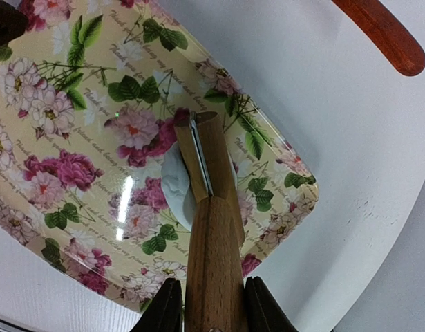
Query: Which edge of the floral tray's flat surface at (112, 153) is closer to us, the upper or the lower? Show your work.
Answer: Normal (right, down, forward): x=0.26, y=0.33, z=-0.91
Result: the upper edge
